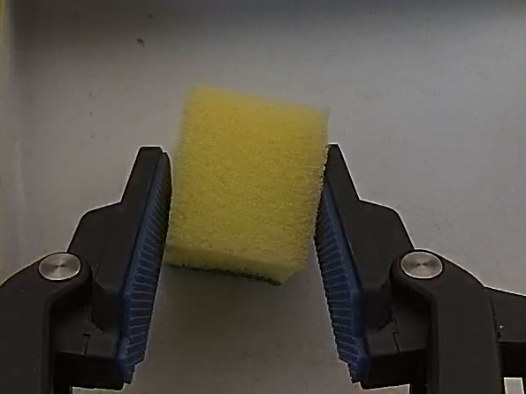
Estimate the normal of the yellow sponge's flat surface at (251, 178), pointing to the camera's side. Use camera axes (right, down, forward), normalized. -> x=0.08, y=-0.10, z=-0.99
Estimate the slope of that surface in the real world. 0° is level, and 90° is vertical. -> 12°
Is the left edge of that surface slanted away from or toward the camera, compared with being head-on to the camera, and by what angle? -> toward by 4°
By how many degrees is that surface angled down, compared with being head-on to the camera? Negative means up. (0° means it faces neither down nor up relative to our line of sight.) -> -7
